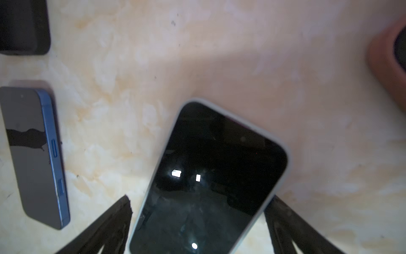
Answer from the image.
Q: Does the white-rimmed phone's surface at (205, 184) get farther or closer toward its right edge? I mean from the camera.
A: closer
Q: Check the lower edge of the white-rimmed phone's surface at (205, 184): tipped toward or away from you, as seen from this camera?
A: away from me
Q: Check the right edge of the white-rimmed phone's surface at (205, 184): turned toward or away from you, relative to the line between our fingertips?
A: toward me
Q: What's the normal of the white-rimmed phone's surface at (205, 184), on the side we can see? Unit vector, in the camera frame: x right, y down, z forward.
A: x=-0.24, y=0.17, z=-0.96
